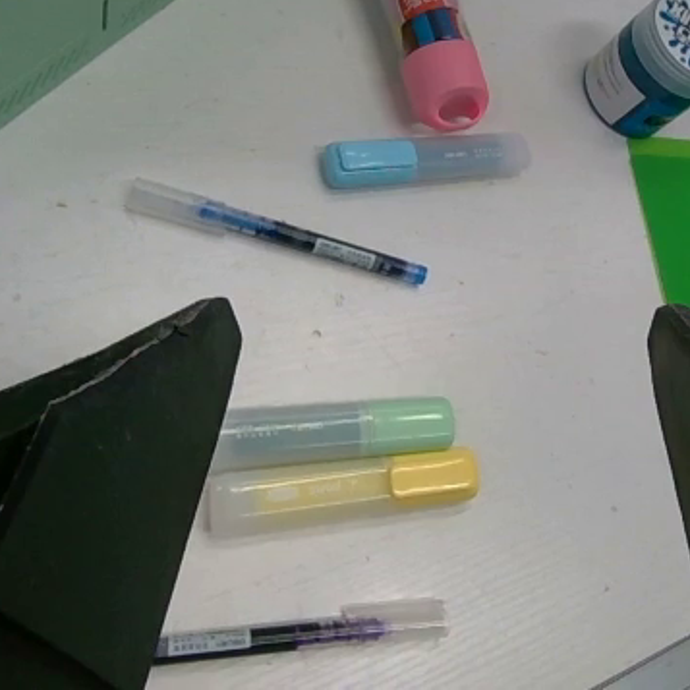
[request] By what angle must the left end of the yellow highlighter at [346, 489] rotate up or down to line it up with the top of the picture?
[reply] Turn it up by 7°.
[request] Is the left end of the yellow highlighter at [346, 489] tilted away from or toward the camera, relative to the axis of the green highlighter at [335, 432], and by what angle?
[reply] Toward the camera by 2°.
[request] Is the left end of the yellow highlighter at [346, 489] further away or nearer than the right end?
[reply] Nearer.
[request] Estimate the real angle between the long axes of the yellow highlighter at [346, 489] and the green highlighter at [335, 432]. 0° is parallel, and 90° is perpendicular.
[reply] 2°.
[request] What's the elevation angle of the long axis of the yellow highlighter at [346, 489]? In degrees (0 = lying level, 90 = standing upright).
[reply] 6°.
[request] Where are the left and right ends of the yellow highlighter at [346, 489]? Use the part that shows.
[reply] [209, 506] and [477, 473]
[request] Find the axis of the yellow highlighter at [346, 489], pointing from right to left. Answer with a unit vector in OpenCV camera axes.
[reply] (-0.98, 0.05, -0.20)
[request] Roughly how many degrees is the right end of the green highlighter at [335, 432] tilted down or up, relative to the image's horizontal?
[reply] Up by 4°.
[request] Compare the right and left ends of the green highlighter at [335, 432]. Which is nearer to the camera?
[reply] The left end.
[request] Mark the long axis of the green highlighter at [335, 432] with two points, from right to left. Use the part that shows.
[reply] [454, 423] and [211, 441]
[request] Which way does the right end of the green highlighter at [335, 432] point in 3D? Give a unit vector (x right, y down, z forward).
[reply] (0.99, -0.03, 0.17)
